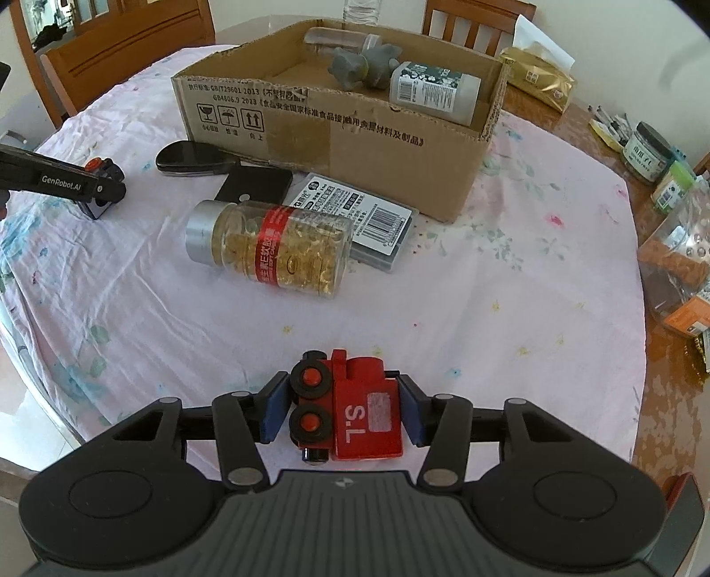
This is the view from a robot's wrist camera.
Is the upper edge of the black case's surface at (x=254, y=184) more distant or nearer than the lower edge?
more distant
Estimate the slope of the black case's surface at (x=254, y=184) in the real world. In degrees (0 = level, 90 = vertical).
0 degrees
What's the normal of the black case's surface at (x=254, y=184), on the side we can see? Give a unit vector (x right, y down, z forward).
[0.07, -0.51, -0.86]
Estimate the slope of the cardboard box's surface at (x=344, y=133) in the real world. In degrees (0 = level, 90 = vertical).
89 degrees
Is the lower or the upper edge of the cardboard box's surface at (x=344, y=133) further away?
lower
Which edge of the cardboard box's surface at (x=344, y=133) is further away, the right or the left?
left
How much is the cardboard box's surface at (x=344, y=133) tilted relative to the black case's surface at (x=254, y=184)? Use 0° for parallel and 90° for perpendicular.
88 degrees
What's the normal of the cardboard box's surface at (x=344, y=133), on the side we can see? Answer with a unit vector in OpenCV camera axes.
[-0.41, 0.76, -0.51]
